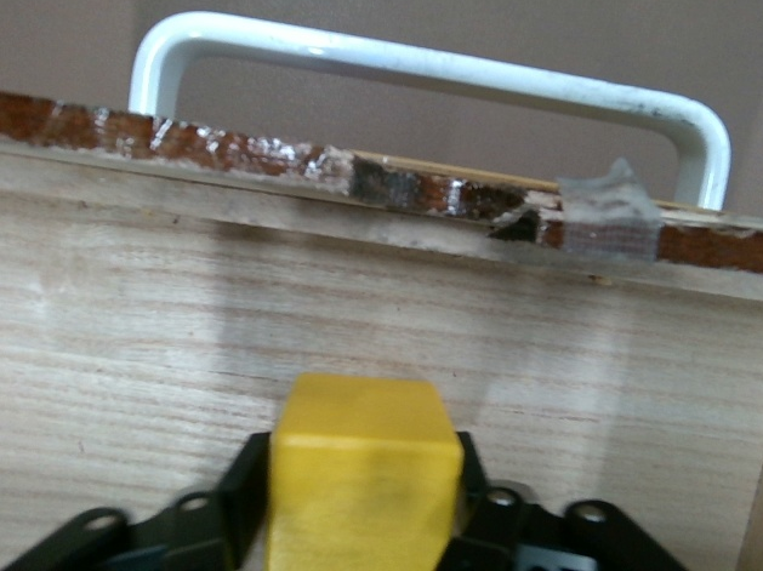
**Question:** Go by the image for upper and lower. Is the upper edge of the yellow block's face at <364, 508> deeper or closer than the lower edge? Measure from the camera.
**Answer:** Closer

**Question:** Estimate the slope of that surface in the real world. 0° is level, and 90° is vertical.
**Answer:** 1 deg

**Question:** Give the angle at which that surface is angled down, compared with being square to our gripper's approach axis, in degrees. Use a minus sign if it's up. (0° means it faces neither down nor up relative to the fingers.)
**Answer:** 2

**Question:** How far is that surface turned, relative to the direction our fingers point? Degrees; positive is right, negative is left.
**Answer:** 3

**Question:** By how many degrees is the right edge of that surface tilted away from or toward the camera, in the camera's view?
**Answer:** 1 deg away

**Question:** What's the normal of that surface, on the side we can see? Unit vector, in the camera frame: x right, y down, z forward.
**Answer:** [0.05, 0.16, -0.99]

